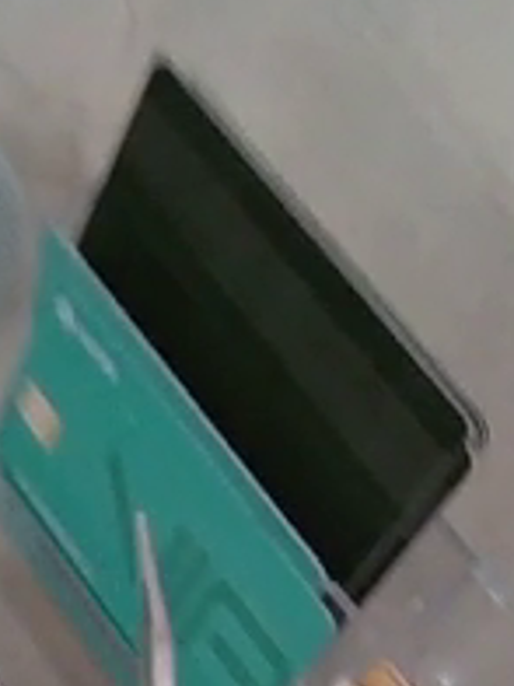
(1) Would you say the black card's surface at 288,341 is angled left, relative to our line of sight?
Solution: Yes.
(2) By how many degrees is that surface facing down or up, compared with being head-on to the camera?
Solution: 0 deg.
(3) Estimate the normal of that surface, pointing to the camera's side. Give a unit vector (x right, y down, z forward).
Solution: x=-0.62, y=0.00, z=-0.78
